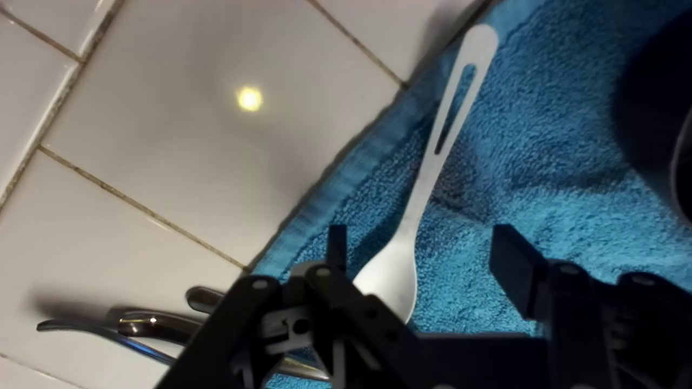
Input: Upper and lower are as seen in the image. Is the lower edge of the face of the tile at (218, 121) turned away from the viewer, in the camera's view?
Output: yes
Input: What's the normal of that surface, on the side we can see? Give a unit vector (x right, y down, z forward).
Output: x=0.09, y=0.41, z=-0.91
